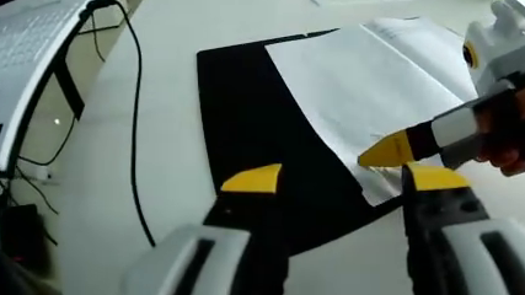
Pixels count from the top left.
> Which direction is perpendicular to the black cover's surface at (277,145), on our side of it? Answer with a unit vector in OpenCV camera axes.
(-0.10, -0.62, -0.78)
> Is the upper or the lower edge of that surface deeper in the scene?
upper
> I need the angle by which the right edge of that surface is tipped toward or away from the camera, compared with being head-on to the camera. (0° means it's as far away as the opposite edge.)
5 degrees toward
